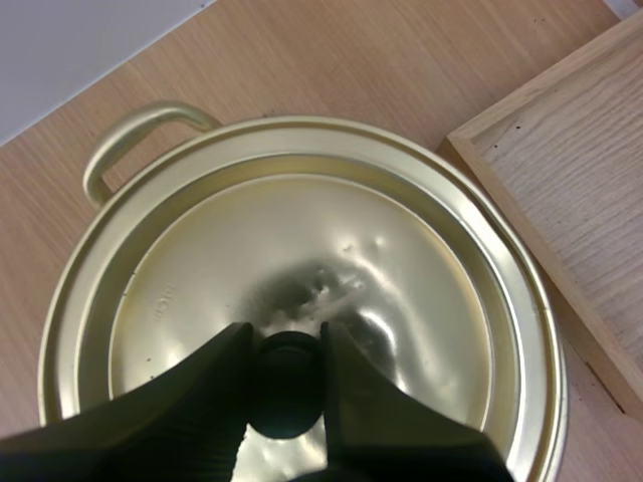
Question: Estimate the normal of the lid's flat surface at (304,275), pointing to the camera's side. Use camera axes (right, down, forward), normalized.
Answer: x=-0.05, y=0.01, z=-1.00

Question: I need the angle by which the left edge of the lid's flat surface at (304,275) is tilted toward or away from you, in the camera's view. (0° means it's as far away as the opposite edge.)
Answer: 5° away

